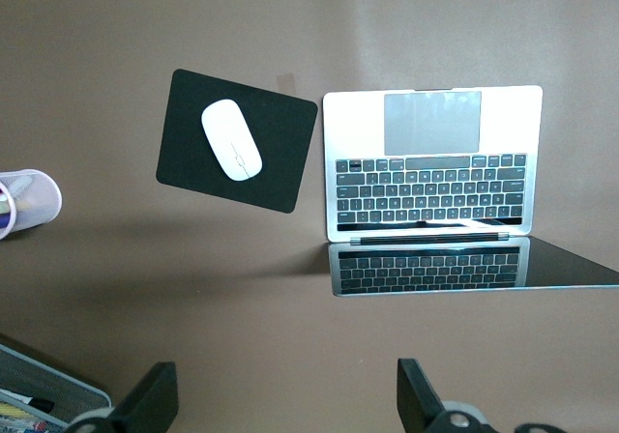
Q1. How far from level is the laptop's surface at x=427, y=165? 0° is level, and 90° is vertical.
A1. 1°

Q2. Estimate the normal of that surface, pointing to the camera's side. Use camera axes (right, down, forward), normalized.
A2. x=-0.01, y=0.18, z=-0.98

